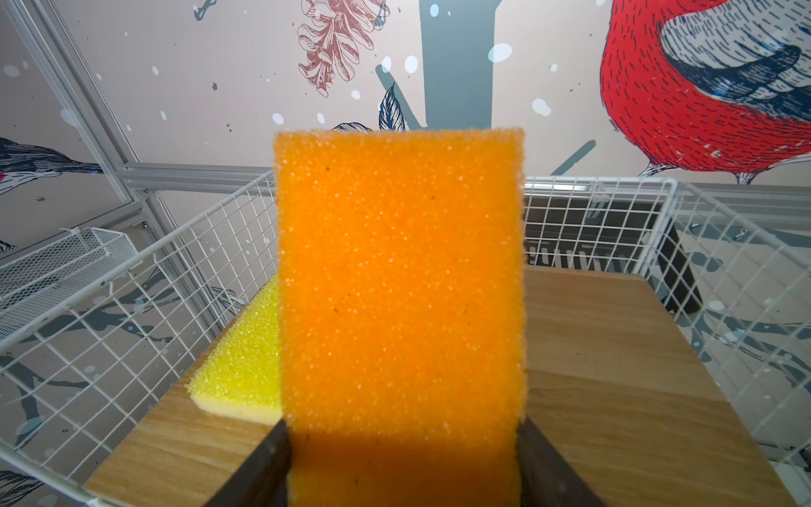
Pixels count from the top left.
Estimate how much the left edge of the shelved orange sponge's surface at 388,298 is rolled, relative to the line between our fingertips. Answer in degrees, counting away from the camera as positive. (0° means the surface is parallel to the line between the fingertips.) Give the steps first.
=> Normal (right, down, forward): x=0.01, y=0.04, z=-1.00
Line between the fingertips: x=1.00, y=0.00, z=0.01
Result: 0
